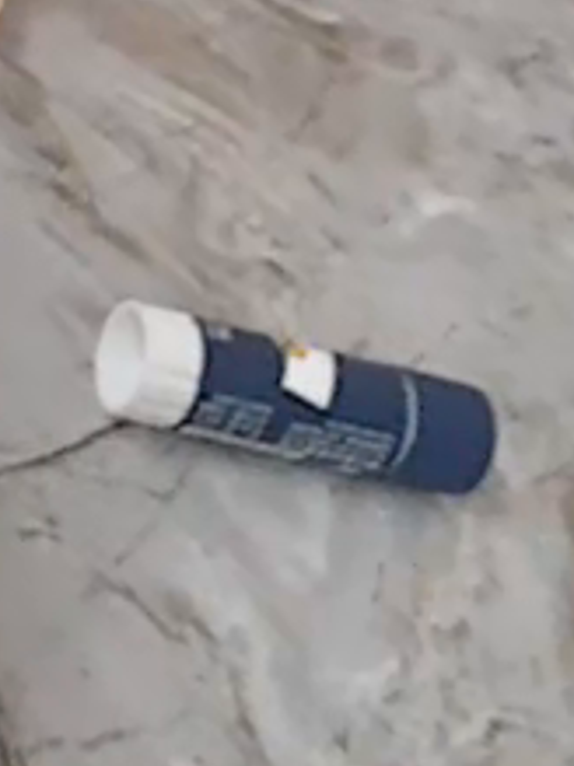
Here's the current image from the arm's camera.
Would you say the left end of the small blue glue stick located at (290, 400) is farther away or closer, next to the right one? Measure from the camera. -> Closer
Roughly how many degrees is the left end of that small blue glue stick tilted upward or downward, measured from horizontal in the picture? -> Upward by 14°
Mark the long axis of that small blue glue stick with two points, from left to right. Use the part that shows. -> (94, 350) and (493, 452)
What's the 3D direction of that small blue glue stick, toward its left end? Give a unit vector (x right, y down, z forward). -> x=-0.85, y=-0.20, z=-0.49
